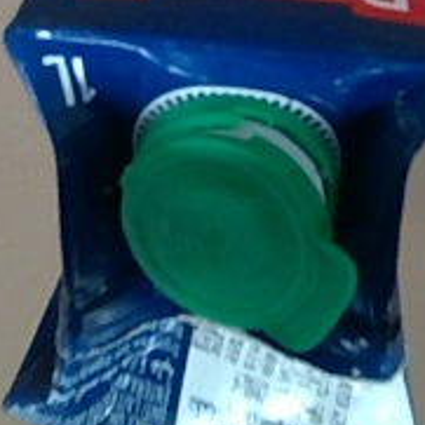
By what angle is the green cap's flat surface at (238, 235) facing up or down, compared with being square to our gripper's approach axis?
12° down
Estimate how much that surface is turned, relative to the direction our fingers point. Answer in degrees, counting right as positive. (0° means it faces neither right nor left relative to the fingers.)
-14
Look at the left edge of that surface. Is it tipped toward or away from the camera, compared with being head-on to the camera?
Away
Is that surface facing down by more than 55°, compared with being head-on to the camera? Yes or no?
No
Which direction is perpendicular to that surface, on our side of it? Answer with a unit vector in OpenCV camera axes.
(-0.27, 0.58, -0.77)
